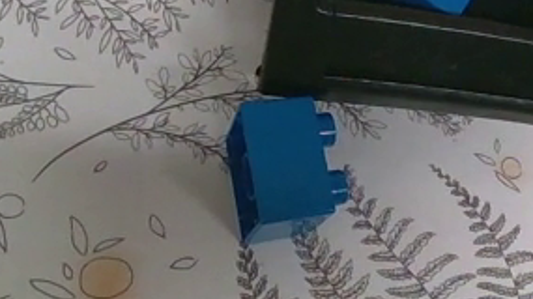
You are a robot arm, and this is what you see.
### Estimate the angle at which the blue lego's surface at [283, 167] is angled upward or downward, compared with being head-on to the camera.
up by 13°

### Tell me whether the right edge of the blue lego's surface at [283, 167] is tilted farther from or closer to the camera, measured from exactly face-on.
farther

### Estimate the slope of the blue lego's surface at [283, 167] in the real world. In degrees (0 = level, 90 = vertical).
2°

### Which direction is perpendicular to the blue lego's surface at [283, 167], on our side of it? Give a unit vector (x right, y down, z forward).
x=0.14, y=-0.25, z=-0.96

